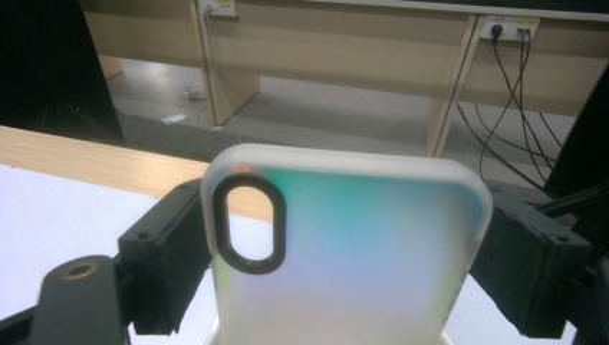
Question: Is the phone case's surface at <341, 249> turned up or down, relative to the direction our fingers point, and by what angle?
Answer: Down by 9 degrees

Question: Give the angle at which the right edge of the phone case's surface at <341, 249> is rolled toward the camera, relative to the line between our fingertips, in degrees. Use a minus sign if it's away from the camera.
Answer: 3

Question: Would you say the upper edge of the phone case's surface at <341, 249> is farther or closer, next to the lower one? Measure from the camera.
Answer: Closer

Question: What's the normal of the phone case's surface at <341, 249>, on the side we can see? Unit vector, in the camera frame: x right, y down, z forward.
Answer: (-0.05, 0.45, -0.89)

